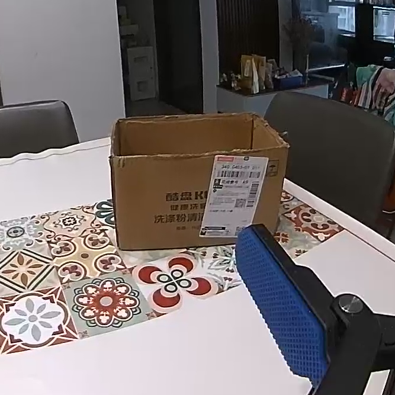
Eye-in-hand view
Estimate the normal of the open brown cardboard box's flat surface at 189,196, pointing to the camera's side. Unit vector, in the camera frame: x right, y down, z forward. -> (0.15, 0.53, -0.84)
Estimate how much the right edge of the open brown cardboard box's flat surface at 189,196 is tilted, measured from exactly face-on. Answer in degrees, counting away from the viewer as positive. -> 9
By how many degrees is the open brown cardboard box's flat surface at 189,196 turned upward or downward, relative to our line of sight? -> 32 degrees downward
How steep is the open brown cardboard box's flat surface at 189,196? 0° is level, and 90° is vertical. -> 88 degrees
